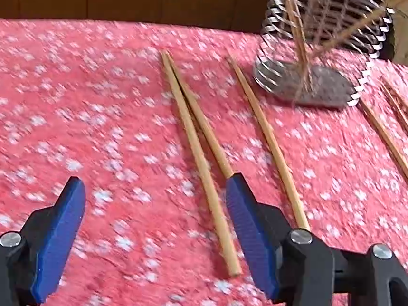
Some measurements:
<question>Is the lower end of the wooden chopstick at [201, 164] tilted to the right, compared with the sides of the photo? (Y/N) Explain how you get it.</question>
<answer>Ends: lower [236, 276]; upper [163, 52]
Result: Y</answer>
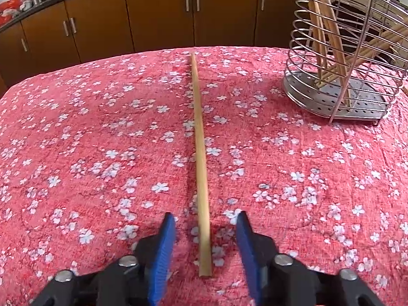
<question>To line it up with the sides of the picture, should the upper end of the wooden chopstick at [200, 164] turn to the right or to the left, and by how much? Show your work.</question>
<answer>Ends: upper [194, 52]; lower [207, 276]
Result: Turn it to the right by 3°</answer>
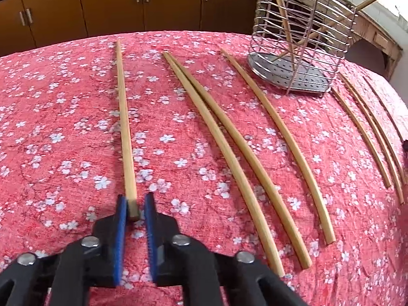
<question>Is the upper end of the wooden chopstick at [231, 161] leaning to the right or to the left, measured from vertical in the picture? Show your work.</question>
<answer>Ends: upper [164, 52]; lower [280, 277]
Result: To the left</answer>
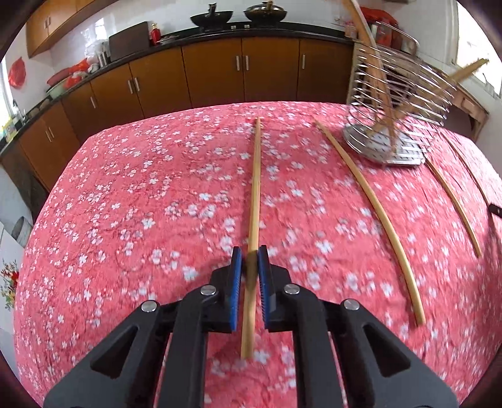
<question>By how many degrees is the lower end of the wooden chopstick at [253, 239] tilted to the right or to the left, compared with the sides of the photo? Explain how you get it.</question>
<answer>Ends: lower [246, 359]; upper [259, 117]
Result: To the left by 3°</answer>
